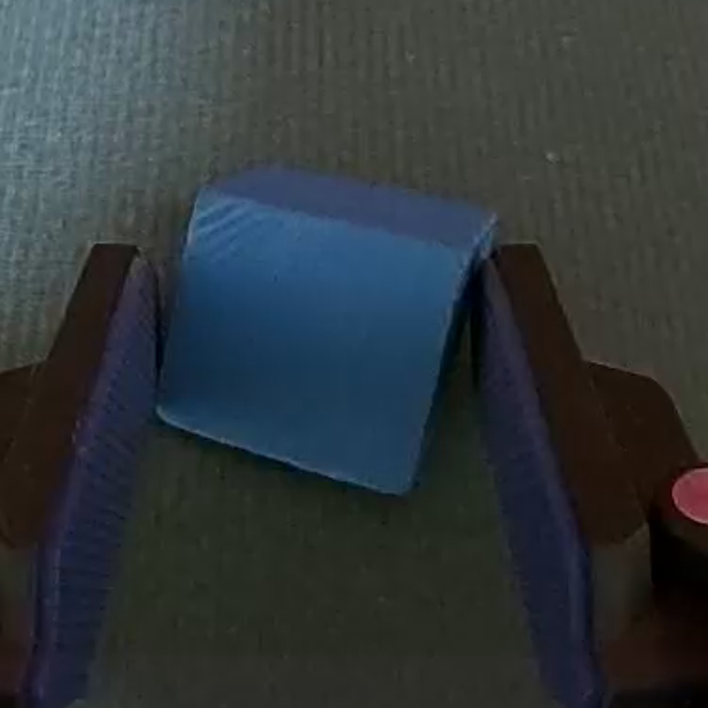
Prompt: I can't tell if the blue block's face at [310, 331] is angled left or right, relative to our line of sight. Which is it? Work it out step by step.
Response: Normal (right, down, forward): x=-0.19, y=0.24, z=-0.95
Result: Left.

